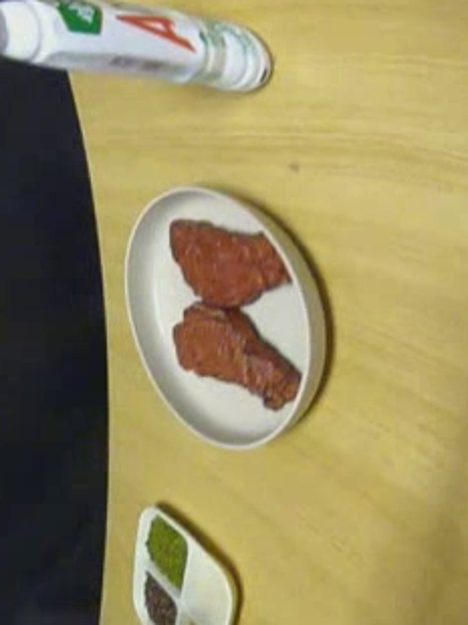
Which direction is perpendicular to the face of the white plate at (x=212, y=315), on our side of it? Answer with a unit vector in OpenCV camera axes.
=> [-0.73, 0.17, -0.66]
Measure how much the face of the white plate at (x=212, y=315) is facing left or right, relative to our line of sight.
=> 50° left
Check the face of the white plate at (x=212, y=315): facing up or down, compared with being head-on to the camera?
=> down
